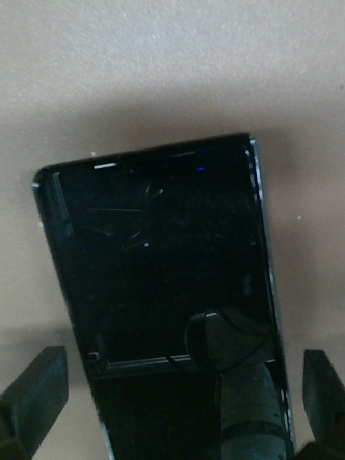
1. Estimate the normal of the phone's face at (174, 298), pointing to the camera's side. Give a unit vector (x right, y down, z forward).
(-0.10, 0.30, -0.95)
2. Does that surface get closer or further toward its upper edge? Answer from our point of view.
Closer
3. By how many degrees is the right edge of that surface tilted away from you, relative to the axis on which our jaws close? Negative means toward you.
-1
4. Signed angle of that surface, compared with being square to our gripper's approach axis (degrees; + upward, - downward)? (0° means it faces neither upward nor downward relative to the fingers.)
-8
